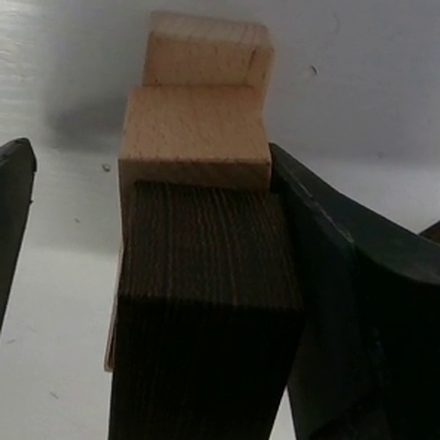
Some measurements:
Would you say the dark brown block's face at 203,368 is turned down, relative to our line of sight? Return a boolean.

True

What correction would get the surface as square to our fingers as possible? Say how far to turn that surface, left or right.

Turn it 4° right

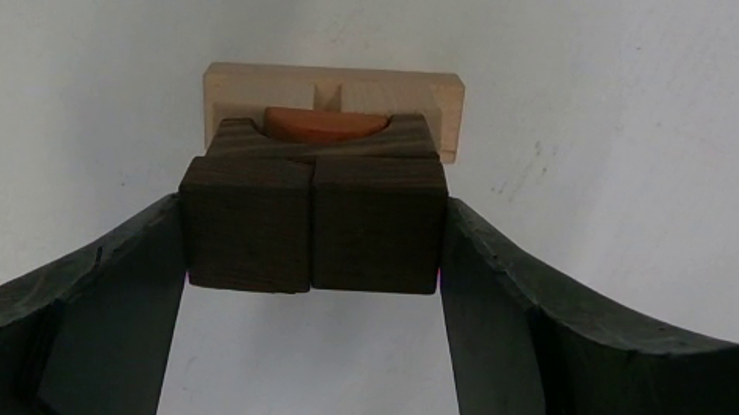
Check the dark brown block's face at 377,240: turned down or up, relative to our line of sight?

Down

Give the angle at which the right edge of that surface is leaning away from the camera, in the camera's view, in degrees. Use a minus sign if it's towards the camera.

0

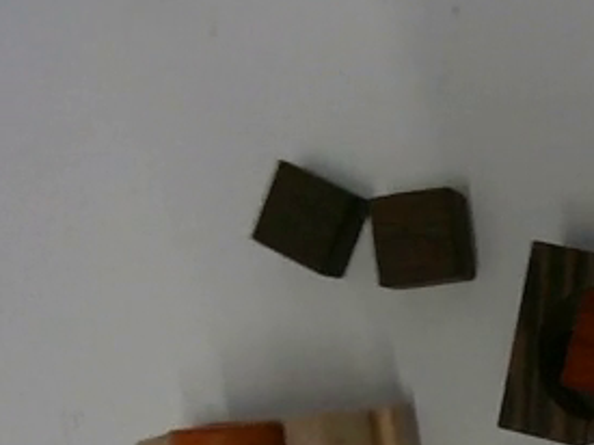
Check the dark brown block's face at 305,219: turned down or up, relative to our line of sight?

Up

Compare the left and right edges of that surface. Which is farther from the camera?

Left

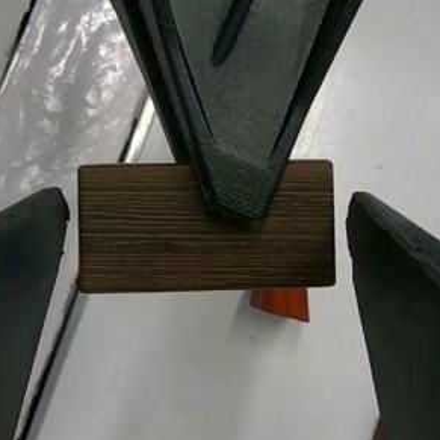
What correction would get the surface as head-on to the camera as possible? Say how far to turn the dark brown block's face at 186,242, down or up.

Turn it 6° up

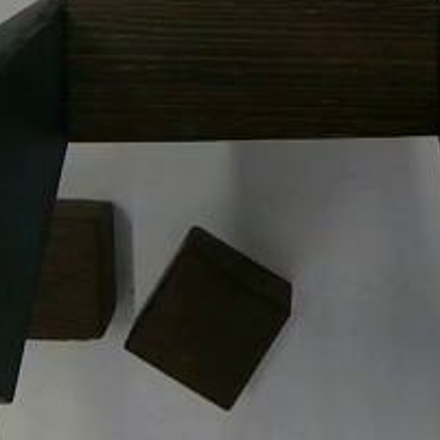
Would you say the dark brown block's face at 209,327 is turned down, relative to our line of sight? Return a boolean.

True

